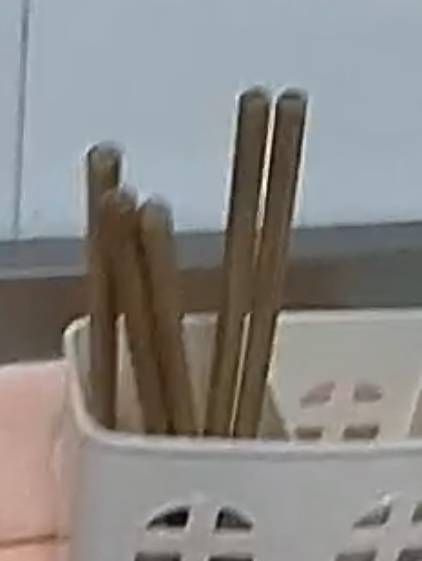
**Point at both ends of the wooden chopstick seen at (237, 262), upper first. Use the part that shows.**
(256, 87) and (217, 436)

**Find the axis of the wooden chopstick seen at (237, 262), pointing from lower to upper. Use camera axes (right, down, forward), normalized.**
x=0.07, y=-0.77, z=-0.63

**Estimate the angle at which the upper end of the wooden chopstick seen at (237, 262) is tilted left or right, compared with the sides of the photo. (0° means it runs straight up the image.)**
6° right

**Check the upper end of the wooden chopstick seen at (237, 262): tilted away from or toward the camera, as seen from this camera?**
toward the camera

